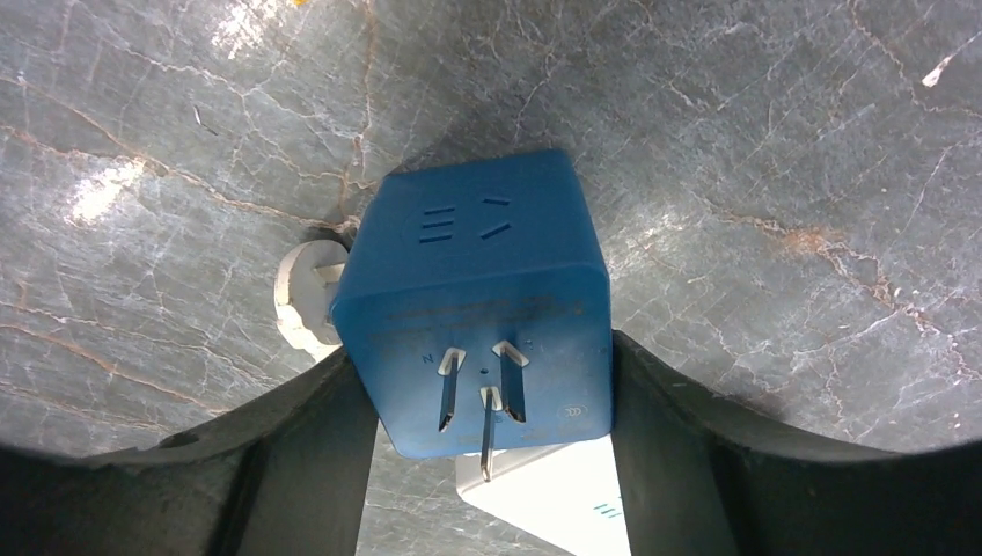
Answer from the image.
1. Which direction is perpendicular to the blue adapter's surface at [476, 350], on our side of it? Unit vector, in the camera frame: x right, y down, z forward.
x=-0.02, y=0.58, z=-0.81
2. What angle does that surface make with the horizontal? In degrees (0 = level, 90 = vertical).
4 degrees
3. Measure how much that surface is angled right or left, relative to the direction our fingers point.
1 degree left
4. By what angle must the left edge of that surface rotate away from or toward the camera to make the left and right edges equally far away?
turn it 3 degrees toward the camera
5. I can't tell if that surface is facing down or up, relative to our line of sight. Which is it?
down
